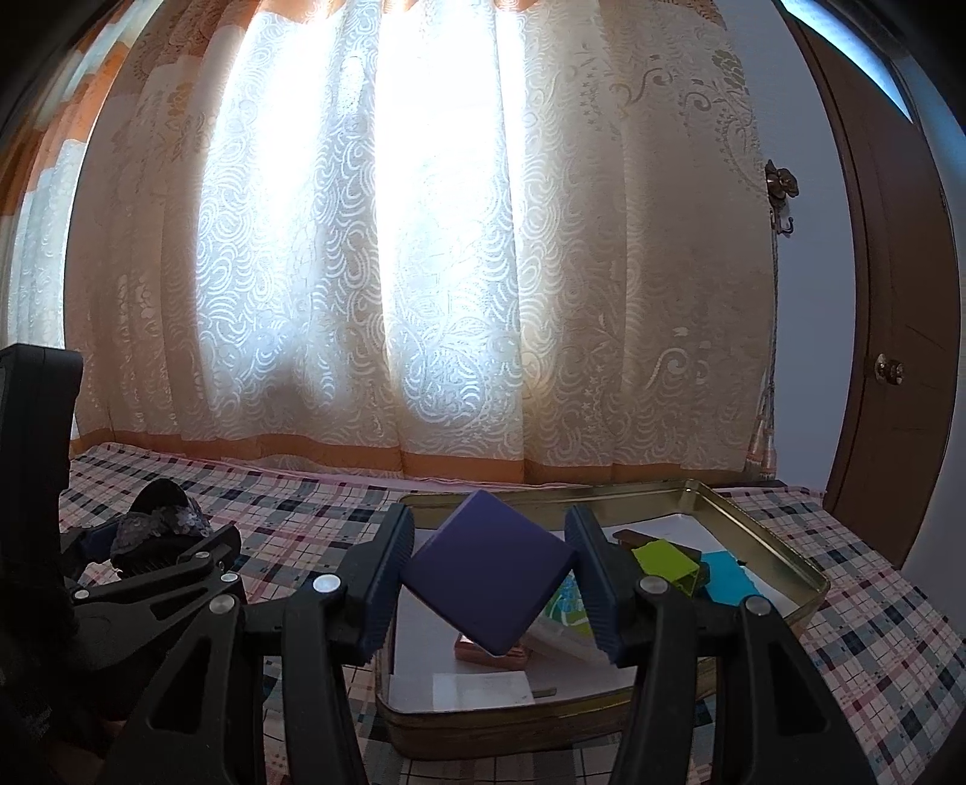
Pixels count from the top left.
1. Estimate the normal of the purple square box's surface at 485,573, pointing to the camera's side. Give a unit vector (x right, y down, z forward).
[0.04, -0.60, -0.80]
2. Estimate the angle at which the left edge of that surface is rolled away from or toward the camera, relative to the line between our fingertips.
3 degrees toward the camera
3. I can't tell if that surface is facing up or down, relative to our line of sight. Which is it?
up
